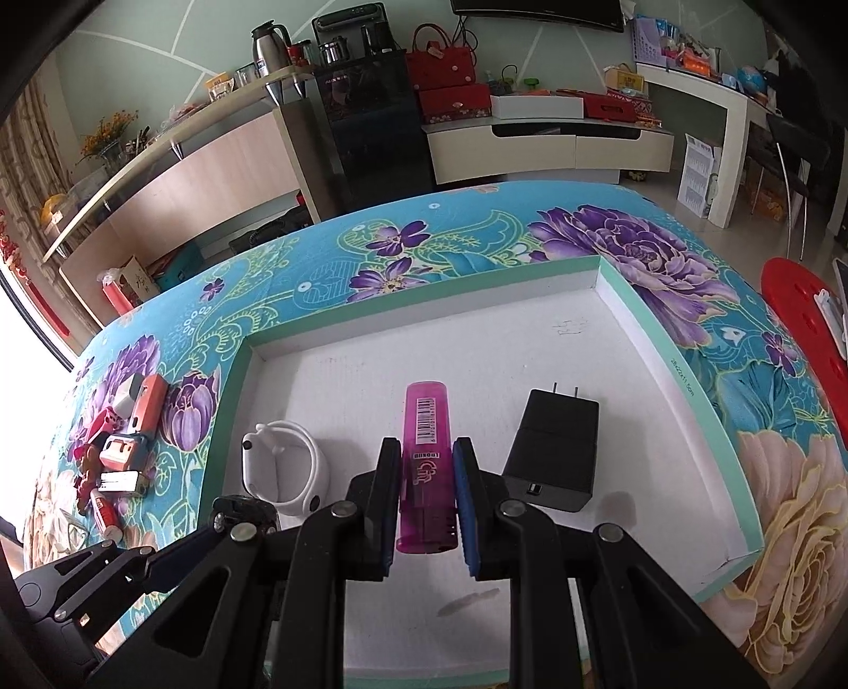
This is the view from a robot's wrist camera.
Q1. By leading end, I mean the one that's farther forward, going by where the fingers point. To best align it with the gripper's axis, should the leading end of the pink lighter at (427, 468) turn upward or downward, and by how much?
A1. turn it 28 degrees down

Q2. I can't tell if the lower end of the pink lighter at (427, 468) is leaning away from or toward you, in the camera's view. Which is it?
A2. toward

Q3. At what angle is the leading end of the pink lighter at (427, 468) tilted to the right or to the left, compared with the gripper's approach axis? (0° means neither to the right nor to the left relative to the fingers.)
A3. 0 degrees

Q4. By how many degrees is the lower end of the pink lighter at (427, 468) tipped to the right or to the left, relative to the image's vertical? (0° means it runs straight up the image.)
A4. 0 degrees

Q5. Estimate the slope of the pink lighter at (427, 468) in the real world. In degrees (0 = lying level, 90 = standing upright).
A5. 10 degrees

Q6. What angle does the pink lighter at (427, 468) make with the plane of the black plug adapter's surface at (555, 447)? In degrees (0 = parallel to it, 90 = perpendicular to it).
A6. 5 degrees

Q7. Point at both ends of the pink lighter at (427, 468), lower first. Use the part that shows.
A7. (427, 553) and (426, 381)

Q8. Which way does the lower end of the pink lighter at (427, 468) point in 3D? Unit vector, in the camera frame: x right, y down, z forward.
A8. (0.00, 0.63, -0.78)

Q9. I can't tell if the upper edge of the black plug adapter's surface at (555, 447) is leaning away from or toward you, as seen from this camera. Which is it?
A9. away

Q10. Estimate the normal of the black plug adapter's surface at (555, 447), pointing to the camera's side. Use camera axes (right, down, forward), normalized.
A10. (-0.16, -0.71, -0.69)

